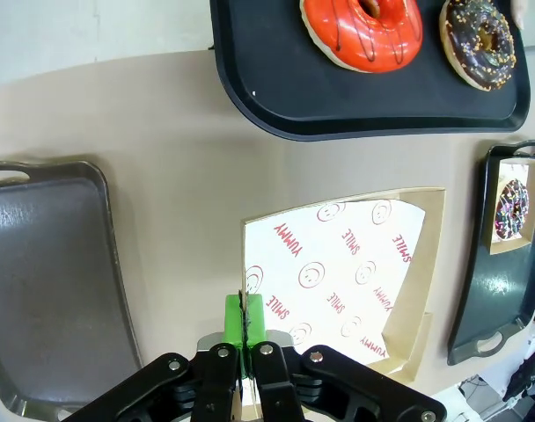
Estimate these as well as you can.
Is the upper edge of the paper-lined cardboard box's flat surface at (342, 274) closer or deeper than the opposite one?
closer
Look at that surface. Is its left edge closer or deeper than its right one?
closer
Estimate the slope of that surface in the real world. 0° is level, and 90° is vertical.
6 degrees
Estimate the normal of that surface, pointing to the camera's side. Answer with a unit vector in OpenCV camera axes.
[0.30, 0.26, -0.92]
